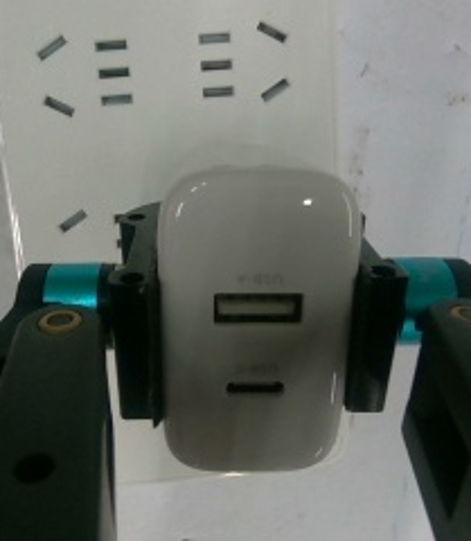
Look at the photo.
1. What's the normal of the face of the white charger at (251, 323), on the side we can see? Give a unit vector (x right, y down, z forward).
[0.07, 0.26, -0.96]
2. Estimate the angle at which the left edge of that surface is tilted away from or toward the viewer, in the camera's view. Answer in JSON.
{"direction": "toward", "degrees": 6}
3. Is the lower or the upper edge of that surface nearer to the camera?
Upper
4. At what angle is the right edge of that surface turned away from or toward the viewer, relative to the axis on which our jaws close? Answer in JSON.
{"direction": "toward", "degrees": 1}
